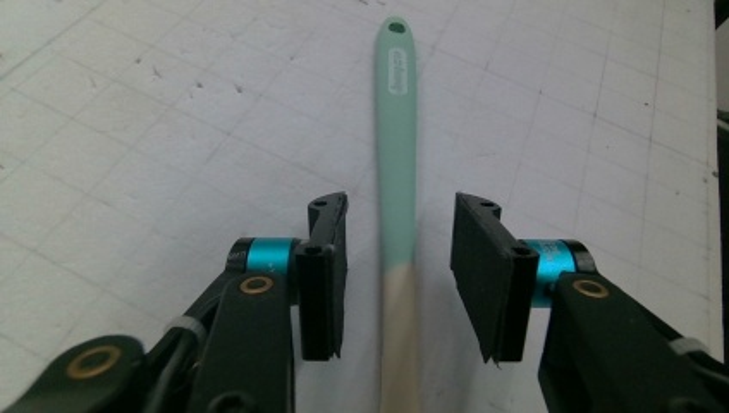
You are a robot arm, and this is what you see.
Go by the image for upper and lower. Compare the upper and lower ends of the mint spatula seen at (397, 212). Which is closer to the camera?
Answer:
Lower
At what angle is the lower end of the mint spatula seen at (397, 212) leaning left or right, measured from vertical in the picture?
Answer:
Right by 1°
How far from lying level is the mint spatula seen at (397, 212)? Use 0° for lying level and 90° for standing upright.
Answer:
2°
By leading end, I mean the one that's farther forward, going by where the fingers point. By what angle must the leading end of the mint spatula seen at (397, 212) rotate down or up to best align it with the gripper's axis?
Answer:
Turn it down by 48°
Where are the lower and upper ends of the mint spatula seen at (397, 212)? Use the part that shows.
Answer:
(399, 412) and (395, 16)
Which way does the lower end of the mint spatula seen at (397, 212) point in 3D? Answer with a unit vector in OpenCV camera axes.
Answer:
x=-0.03, y=0.91, z=-0.42
